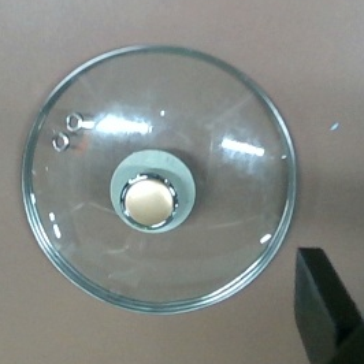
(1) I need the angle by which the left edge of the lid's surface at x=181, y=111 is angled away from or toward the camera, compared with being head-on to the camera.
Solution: 2 degrees away
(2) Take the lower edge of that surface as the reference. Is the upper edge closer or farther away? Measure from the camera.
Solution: Closer
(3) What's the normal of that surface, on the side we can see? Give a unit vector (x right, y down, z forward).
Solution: (-0.03, 0.28, -0.96)
